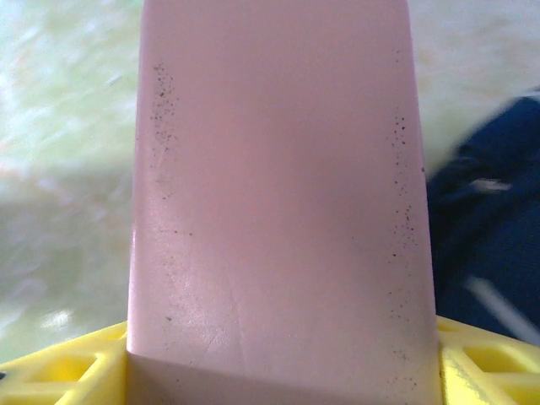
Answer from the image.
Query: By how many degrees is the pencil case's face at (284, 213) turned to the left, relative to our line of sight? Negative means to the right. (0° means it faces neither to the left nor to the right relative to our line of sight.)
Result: -2
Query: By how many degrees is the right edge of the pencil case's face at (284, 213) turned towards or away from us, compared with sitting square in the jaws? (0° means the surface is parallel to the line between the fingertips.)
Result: Away by 1 degree.
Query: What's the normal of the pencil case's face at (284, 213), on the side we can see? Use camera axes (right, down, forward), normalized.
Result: x=0.00, y=-0.12, z=-0.99
